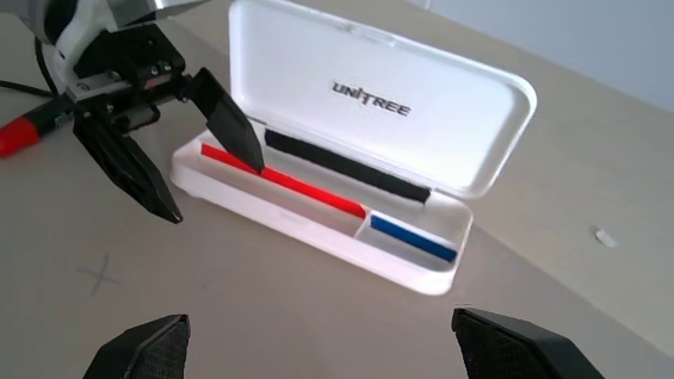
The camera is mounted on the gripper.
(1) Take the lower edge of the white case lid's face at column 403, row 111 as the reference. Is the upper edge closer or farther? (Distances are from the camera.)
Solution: Closer
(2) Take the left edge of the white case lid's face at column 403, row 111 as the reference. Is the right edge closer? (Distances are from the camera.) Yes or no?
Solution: Yes
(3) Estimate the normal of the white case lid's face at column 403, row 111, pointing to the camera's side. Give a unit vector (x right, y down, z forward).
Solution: [-0.36, 0.54, -0.76]
